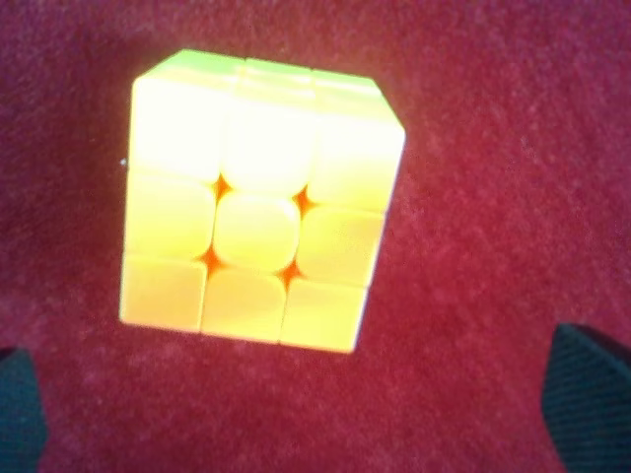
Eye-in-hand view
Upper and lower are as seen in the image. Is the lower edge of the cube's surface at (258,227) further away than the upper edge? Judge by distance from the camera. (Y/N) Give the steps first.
Normal (right, down, forward): x=0.03, y=0.38, z=-0.92
Result: Y

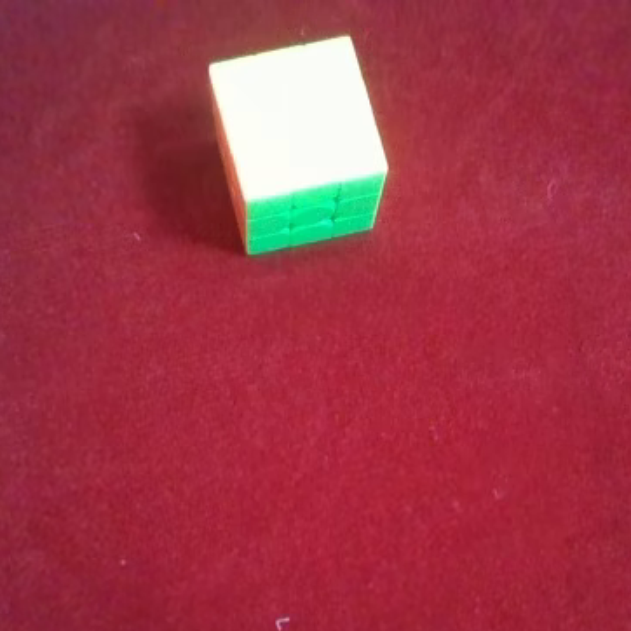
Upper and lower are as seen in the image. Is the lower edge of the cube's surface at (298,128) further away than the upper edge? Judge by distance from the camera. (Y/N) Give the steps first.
Normal (right, down, forward): x=0.06, y=-0.30, z=-0.95
Result: N

